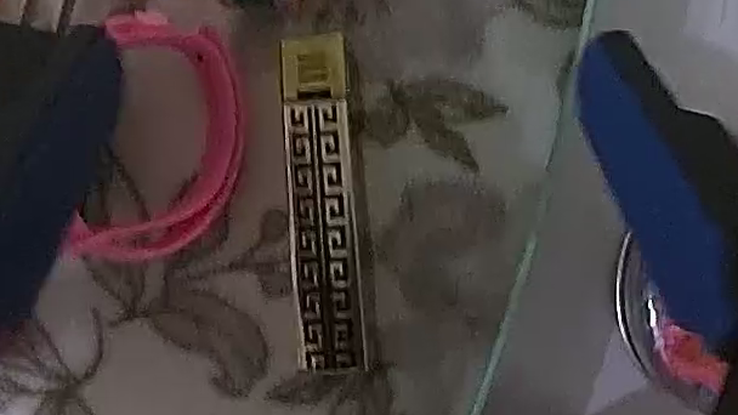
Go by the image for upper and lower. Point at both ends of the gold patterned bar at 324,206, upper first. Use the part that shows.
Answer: 311,34 and 340,375
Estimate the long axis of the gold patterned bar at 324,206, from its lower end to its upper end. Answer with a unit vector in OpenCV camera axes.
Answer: x=-0.09, y=-0.99, z=0.03
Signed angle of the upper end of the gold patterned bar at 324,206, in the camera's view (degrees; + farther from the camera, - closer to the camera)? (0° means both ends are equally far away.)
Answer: 3
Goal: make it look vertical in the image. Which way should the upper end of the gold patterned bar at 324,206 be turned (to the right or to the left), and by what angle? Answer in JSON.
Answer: {"turn": "right", "degrees": 5}
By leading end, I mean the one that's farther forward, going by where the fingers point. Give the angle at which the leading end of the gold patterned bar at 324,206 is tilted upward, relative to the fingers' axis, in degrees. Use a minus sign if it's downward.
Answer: 44
